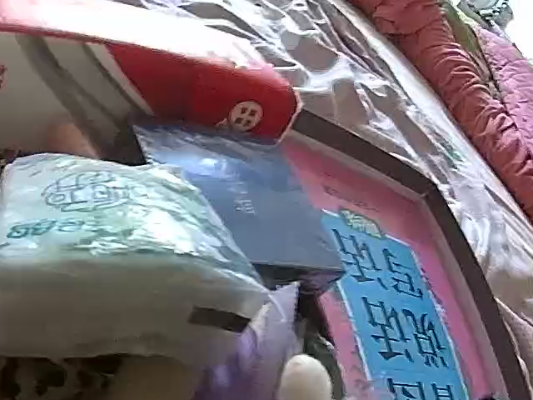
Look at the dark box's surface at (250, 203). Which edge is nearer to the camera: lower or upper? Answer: lower
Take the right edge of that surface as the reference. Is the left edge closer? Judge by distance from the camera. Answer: yes
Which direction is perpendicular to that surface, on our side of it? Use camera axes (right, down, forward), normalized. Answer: x=0.51, y=-0.66, z=-0.55
